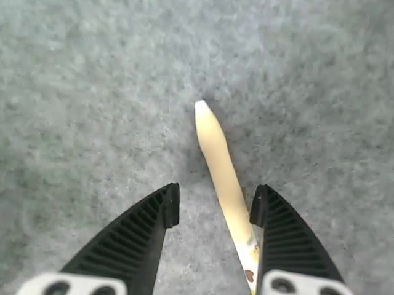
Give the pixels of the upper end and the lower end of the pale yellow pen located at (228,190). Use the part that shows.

(200,100) and (259,293)

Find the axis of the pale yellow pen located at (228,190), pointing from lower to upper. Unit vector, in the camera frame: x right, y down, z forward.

[-0.30, -0.92, -0.25]

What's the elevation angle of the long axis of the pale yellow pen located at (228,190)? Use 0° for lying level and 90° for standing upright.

2 deg

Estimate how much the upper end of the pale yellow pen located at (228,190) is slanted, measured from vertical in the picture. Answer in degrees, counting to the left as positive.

17

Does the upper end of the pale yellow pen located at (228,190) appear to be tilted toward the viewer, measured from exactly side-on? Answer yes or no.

yes

